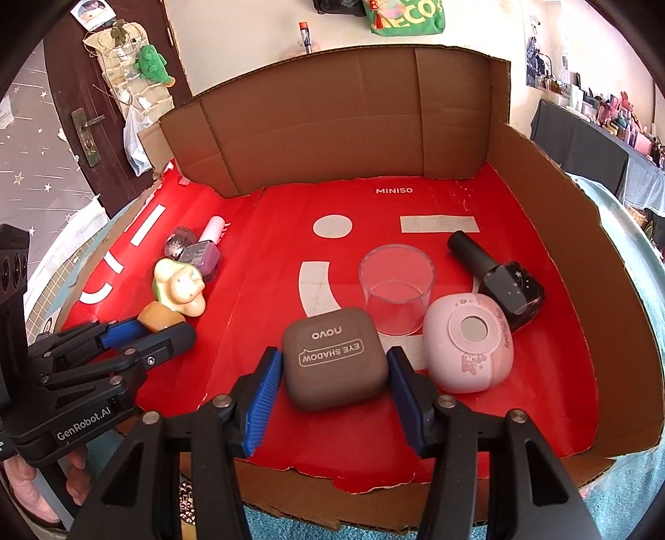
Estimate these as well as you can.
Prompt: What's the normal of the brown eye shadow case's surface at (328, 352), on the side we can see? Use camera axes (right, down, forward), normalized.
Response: [-0.16, -0.75, -0.64]

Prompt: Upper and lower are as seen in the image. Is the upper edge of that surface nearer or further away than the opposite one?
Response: further away

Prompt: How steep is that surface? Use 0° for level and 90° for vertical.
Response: 7°

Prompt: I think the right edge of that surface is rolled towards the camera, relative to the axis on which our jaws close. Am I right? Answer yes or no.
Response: yes

